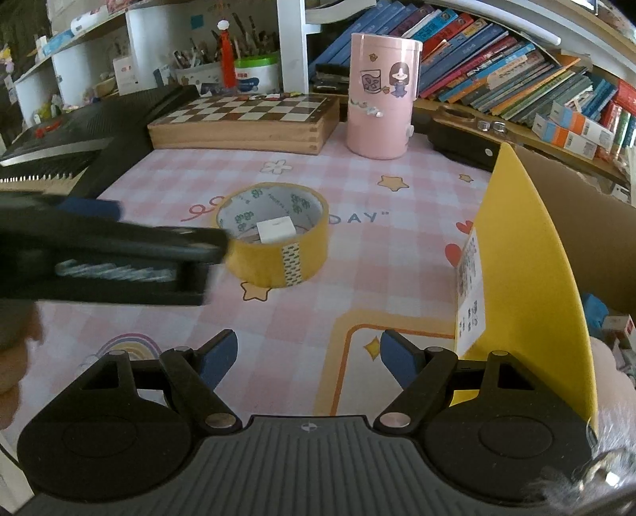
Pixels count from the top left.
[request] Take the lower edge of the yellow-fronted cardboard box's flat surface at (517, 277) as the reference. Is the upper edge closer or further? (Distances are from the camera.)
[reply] further
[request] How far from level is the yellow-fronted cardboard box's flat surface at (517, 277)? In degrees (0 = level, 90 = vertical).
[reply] 89°
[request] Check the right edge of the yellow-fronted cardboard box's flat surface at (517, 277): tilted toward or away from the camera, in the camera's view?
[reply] toward the camera
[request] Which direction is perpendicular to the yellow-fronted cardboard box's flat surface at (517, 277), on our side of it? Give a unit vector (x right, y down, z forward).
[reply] x=-0.95, y=-0.22, z=0.20
